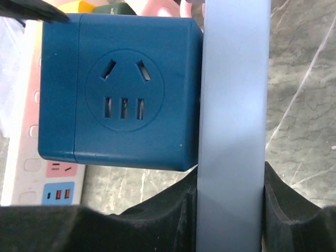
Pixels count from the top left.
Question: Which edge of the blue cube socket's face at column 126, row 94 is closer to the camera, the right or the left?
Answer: the right edge

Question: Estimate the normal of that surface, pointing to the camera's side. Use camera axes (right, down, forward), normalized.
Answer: (-0.33, -0.03, -0.94)

